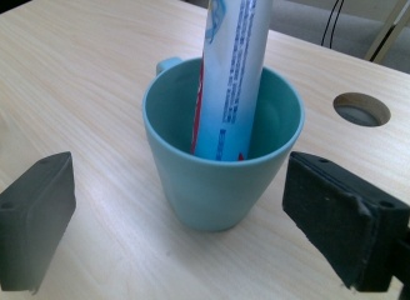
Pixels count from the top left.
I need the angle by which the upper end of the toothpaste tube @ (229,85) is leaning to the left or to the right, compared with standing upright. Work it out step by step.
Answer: Ends: upper (236,0); lower (221,160)
Axis, lower to upper (right, down, forward): x=0.06, y=-0.91, z=-0.41
Up: x=0.06, y=-0.62, z=-0.78
Result: To the left by 4 deg
